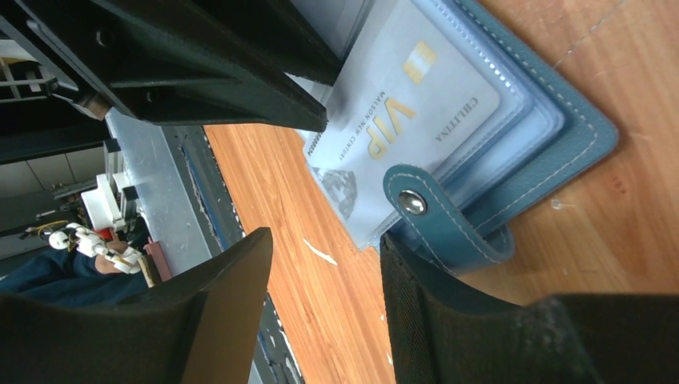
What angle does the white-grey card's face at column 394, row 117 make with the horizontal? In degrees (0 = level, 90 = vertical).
2°
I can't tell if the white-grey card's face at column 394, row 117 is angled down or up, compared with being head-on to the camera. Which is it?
down
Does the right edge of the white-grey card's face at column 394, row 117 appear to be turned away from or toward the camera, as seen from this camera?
toward
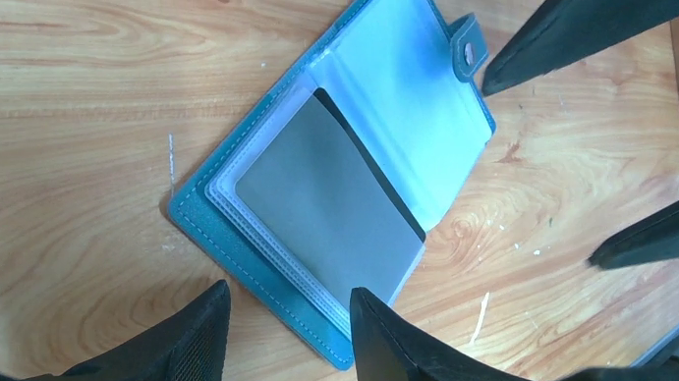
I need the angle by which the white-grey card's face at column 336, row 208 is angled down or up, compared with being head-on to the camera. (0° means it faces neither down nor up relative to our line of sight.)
0°
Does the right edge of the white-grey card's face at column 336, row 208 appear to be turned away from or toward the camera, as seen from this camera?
away
